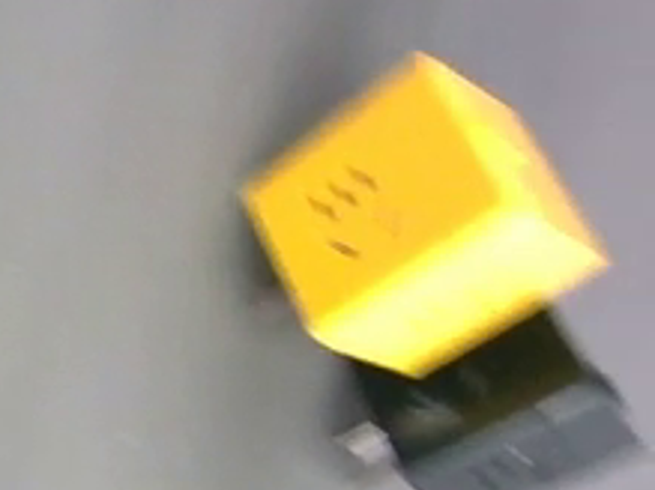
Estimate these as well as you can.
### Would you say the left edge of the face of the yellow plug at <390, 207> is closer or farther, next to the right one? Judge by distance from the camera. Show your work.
Normal (right, down, forward): [-0.45, -0.30, -0.84]
Result: farther

